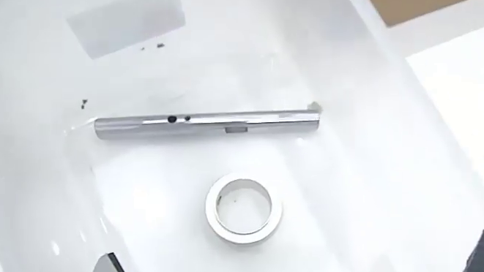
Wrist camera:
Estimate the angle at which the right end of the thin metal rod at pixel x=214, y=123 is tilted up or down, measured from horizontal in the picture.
3° up
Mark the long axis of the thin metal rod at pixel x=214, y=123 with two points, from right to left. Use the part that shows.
x=320, y=118 and x=94, y=131
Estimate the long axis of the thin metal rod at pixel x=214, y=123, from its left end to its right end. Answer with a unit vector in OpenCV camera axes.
(1.00, -0.07, 0.00)
